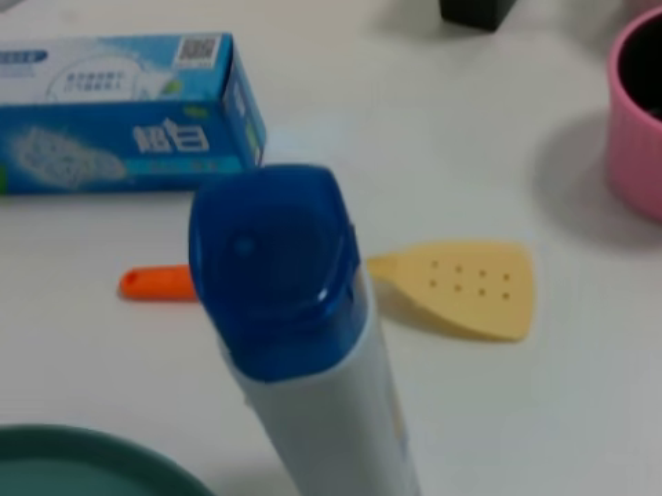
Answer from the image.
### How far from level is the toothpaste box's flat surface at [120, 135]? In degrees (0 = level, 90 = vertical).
88 degrees

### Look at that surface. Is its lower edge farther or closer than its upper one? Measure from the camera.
farther

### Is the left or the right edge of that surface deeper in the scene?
the left edge

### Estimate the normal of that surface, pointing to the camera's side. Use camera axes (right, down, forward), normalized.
(-0.07, 0.78, -0.63)

